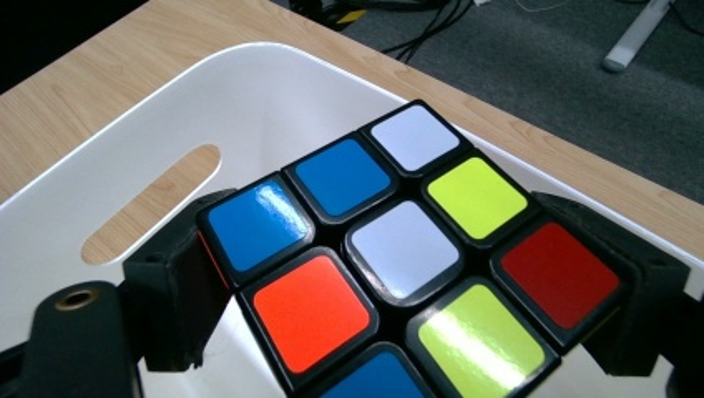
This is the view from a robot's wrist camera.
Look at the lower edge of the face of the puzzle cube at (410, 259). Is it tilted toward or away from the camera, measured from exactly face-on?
toward the camera
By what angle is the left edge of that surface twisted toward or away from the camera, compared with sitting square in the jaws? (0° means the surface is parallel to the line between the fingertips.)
away from the camera by 1°
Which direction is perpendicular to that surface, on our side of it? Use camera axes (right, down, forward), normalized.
(-0.01, -0.51, -0.86)
